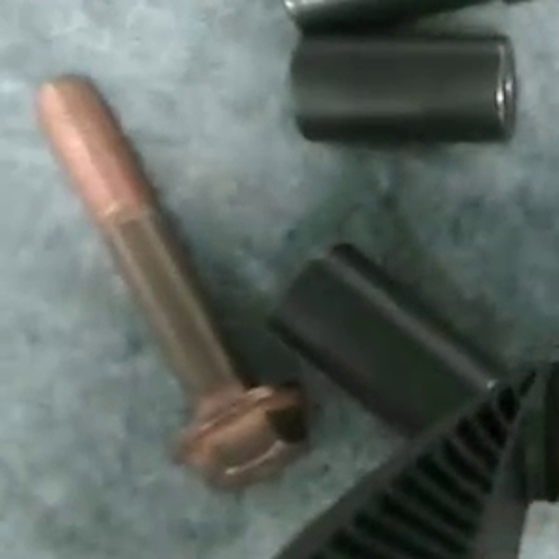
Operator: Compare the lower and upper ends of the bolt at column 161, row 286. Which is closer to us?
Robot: Lower.
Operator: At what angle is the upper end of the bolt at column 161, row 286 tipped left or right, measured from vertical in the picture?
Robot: 27 deg left.
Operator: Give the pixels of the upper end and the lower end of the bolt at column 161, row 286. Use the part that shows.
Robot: column 57, row 78 and column 260, row 480
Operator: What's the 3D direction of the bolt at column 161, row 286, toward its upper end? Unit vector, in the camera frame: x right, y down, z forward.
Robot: [-0.42, -0.81, 0.40]
